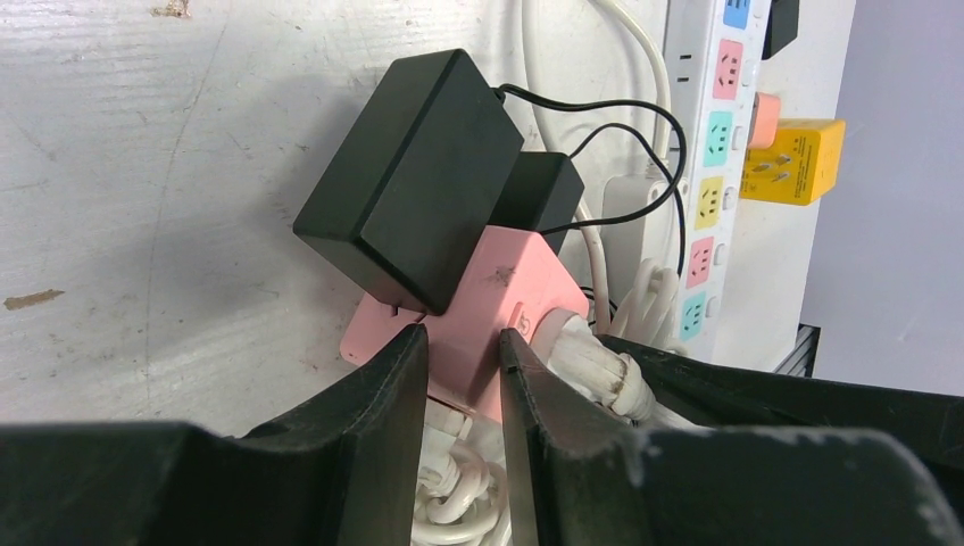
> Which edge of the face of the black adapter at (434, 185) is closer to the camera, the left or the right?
left
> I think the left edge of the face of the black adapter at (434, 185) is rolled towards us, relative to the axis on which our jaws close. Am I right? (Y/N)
Y
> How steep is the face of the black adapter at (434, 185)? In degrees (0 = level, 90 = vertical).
10 deg
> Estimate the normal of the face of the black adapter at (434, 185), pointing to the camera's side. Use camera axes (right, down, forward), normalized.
(0.75, 0.11, -0.65)
